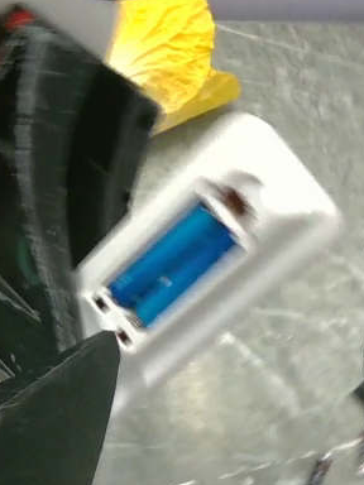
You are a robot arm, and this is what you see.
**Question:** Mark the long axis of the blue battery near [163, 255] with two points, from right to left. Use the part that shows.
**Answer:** [210, 212] and [115, 299]

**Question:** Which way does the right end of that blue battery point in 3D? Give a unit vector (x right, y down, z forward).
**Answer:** [0.70, -0.64, -0.32]

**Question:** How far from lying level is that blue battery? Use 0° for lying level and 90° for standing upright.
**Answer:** 40 degrees

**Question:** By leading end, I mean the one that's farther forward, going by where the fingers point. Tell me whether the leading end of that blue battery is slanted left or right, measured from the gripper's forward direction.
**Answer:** right

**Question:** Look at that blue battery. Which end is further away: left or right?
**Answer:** the left end

